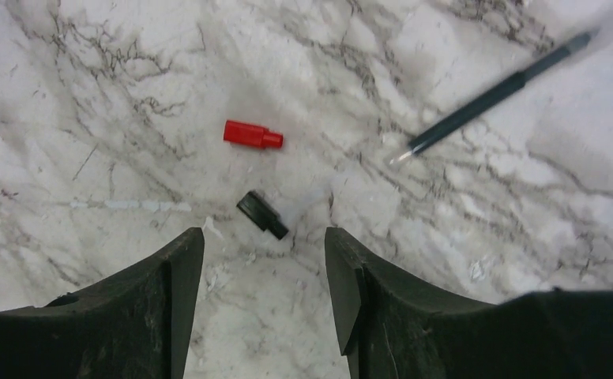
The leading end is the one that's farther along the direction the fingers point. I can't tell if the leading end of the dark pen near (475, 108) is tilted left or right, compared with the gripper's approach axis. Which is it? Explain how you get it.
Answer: Ends: right (598, 28); left (387, 166)
Axis, left to right (right, down, forward): [0.83, -0.55, -0.11]
Fingers: [-0.06, -0.76, 0.64]
Result: right
